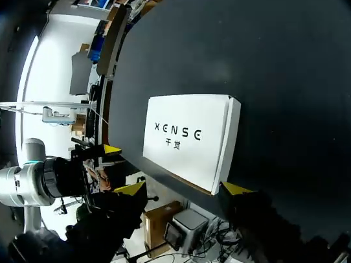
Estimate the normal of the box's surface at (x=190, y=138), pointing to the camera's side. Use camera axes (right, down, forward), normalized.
(-0.73, -0.03, -0.69)
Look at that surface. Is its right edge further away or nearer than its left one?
Nearer.
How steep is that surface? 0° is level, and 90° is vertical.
1 degree.
